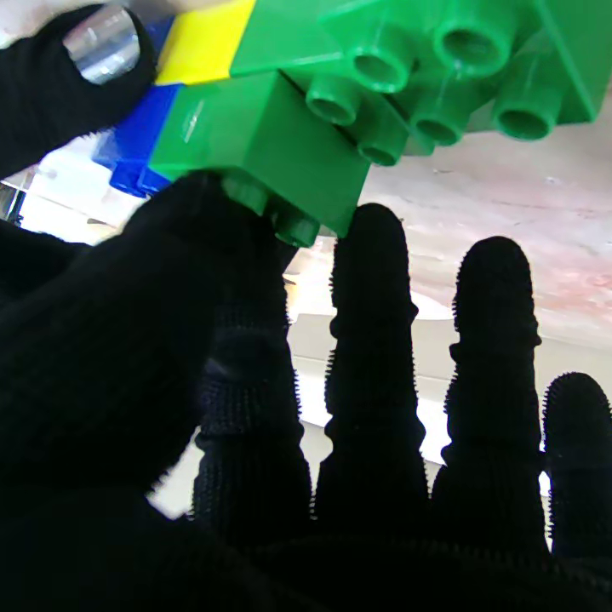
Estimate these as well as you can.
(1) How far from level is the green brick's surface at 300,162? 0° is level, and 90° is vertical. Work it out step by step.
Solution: Normal (right, down, forward): (0.62, 0.23, -0.75)
Up: (-0.32, 0.94, -0.07)
Result: 86 degrees
